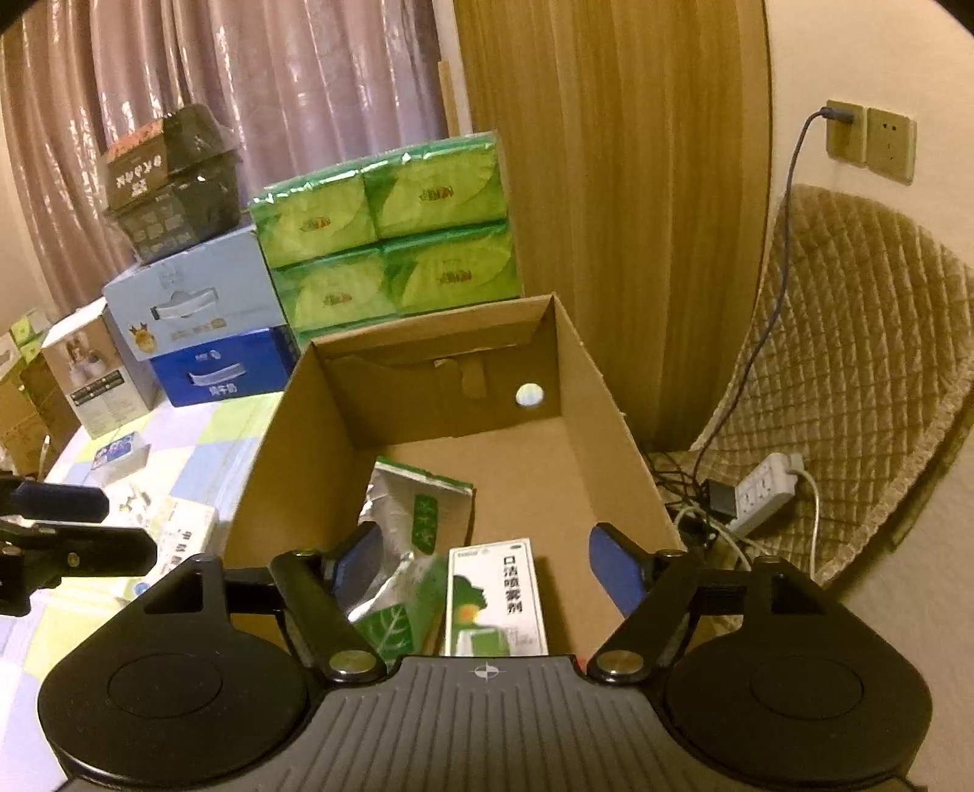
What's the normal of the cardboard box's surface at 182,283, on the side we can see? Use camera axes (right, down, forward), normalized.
x=0.03, y=0.60, z=-0.80
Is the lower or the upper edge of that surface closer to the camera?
upper
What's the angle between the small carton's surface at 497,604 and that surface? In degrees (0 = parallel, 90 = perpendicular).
77°
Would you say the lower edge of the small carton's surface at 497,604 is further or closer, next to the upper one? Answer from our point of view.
closer
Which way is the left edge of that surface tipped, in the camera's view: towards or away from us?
away
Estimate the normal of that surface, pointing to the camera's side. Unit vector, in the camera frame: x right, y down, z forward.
x=-0.16, y=-0.90, z=-0.40
